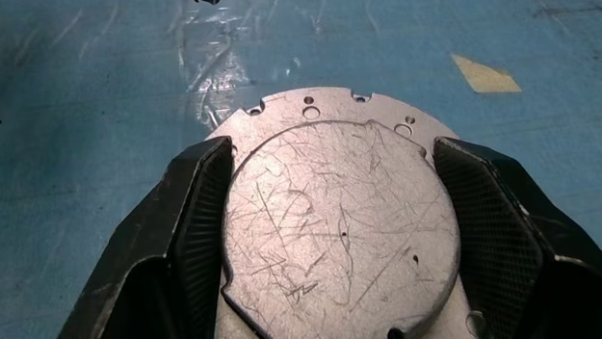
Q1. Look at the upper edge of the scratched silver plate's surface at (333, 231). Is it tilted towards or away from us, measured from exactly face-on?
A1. away from us

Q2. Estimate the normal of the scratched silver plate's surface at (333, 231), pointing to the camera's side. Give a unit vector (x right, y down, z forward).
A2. x=0.03, y=-0.54, z=-0.84

